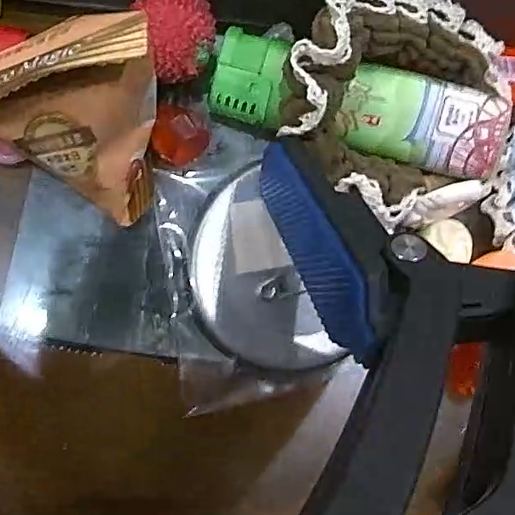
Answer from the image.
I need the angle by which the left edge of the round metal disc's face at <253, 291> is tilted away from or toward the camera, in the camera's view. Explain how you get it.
Normal (right, down, forward): [0.21, -0.05, -0.98]
Result: 12 degrees toward the camera
